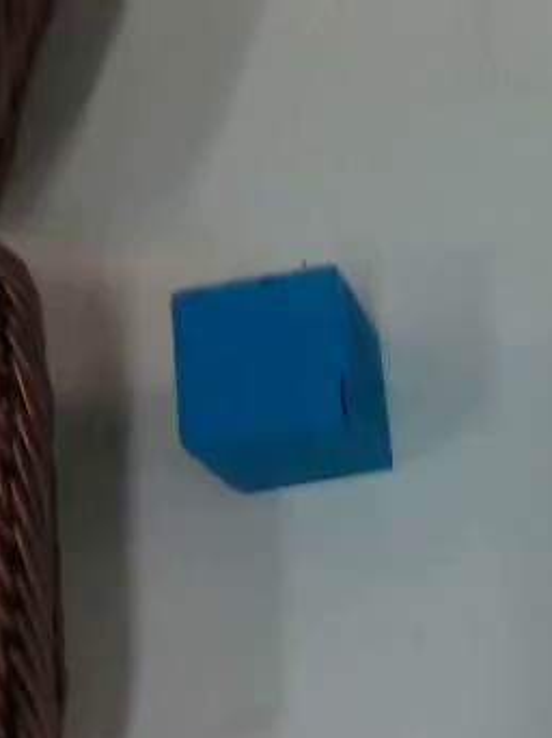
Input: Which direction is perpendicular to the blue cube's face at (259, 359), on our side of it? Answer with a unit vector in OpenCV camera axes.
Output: (-0.31, -0.40, -0.86)
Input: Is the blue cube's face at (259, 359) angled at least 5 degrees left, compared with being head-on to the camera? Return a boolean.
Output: true
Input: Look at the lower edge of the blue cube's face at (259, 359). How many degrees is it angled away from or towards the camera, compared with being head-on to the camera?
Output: 25 degrees towards
